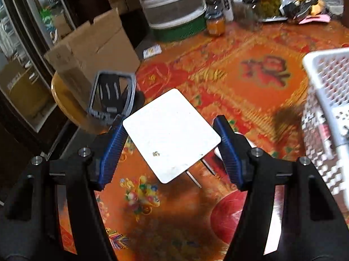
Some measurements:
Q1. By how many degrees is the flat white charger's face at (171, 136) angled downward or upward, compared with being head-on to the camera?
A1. 17° up

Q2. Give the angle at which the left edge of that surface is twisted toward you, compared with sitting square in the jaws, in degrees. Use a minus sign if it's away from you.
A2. 0

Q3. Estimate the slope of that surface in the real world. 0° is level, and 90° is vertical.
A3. 25°

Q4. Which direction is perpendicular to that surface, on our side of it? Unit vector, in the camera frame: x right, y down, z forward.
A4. (0.03, -0.33, -0.94)

